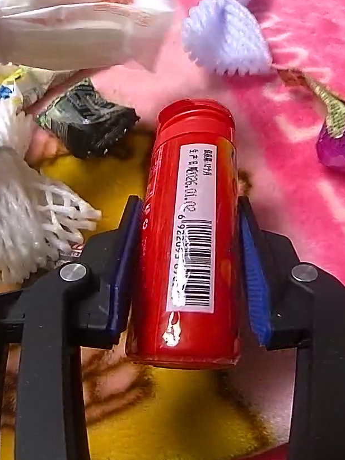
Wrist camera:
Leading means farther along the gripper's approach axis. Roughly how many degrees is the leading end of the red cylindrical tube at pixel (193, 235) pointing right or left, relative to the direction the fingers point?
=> 4° right
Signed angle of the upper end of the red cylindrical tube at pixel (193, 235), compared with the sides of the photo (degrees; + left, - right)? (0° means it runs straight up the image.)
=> -3
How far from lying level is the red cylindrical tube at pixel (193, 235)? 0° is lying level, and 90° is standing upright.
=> 1°
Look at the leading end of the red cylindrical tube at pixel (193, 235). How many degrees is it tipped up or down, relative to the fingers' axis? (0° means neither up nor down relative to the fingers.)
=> 32° up
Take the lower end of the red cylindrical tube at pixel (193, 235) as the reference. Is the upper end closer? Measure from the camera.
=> No
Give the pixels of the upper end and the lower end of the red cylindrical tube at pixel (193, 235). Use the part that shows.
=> (200, 99) and (184, 369)
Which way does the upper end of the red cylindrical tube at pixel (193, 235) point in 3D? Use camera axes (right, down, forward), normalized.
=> (0.09, -0.90, 0.43)
